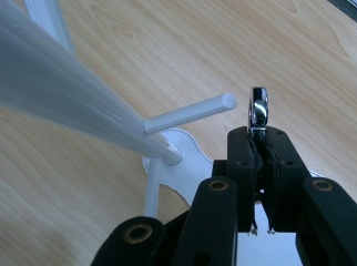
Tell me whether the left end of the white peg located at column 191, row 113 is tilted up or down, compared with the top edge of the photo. Down.
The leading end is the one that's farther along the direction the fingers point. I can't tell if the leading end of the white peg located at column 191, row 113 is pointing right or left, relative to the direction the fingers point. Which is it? Left.
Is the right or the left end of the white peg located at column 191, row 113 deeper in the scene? The left end.
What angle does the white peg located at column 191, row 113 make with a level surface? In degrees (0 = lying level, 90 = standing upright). 33°.
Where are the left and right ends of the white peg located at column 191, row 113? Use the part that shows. column 144, row 128 and column 235, row 99
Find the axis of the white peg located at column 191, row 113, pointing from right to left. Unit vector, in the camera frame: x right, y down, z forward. (-0.73, 0.21, 0.65)
